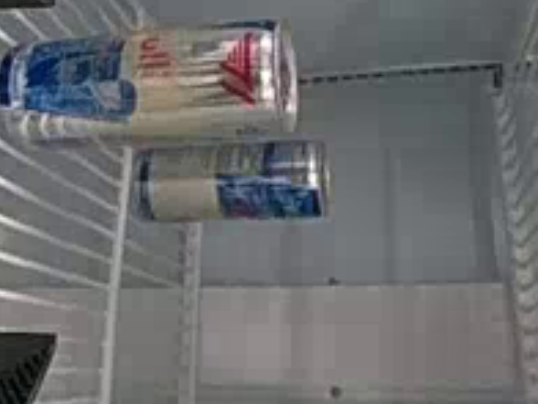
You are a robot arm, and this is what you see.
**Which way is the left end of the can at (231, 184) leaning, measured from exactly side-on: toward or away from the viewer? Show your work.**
Ends: left (135, 190); right (326, 179)
Axis, right to left (right, down, forward): (-0.98, 0.05, 0.21)
Result: Away from the viewer.

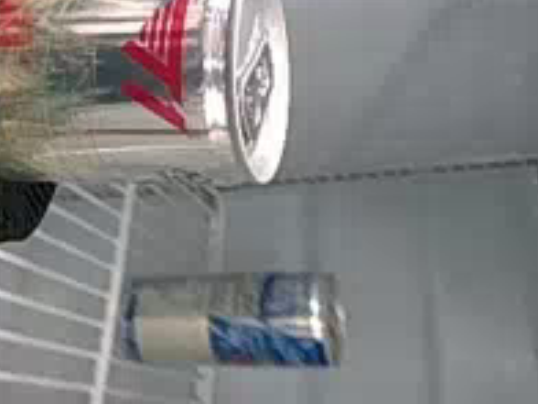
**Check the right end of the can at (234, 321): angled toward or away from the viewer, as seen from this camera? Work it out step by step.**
Ends: right (344, 322); left (123, 320)
Axis, left to right (right, down, forward): (0.95, -0.05, -0.30)
Result: Toward the viewer.

